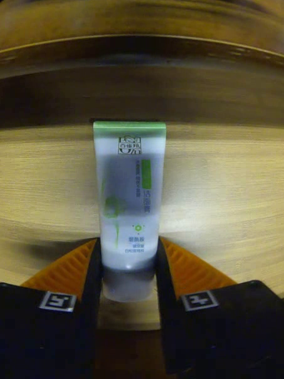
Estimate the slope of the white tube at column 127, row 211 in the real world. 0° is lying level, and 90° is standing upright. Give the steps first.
Ends: upper column 126, row 121; lower column 130, row 300
Axis, lower to upper (right, down, forward): x=-0.01, y=-0.98, z=-0.22
Up: x=0.06, y=0.01, z=-1.00
Result: 12°
